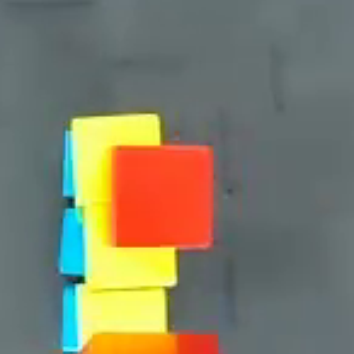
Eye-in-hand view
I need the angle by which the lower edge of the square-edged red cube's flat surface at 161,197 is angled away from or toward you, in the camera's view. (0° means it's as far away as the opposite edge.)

2° toward

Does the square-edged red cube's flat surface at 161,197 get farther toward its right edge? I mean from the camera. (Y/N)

Y

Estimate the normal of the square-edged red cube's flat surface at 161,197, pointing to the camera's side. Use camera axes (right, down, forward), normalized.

x=0.18, y=-0.08, z=-0.98

